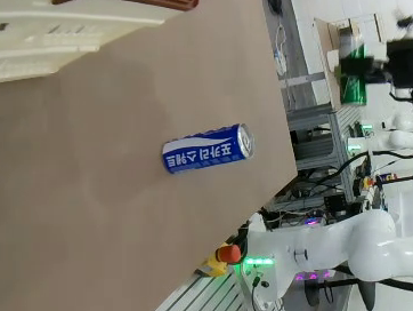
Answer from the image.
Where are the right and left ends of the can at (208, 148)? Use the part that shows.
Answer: (253, 139) and (162, 159)
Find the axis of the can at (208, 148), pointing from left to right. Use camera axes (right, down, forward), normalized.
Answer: [0.88, -0.18, -0.44]
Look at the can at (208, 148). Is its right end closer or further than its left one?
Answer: closer
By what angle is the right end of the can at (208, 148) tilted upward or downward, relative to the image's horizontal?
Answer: 12 degrees up
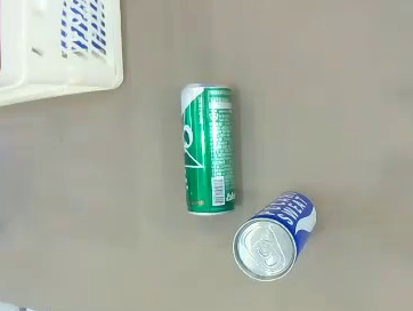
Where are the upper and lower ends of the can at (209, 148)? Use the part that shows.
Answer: (204, 83) and (213, 213)
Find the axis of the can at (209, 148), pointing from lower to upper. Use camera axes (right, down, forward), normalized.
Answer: [-0.06, -1.00, -0.04]
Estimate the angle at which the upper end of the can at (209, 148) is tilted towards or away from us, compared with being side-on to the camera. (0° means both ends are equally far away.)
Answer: 2 degrees towards
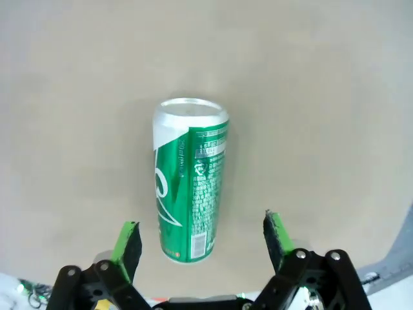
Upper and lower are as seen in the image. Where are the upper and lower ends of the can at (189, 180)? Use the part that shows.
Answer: (192, 98) and (187, 262)
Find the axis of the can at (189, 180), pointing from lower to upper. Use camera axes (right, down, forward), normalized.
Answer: [0.07, -0.91, -0.41]
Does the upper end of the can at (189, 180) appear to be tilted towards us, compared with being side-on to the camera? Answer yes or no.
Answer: yes
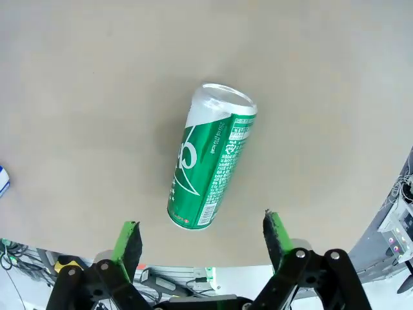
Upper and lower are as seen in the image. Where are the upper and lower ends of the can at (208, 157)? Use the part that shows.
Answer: (229, 87) and (186, 228)
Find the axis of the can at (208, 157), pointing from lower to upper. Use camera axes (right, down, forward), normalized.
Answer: [0.25, -0.85, -0.46]
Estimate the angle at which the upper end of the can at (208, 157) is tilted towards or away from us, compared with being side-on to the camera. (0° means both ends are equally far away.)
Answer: 31 degrees towards
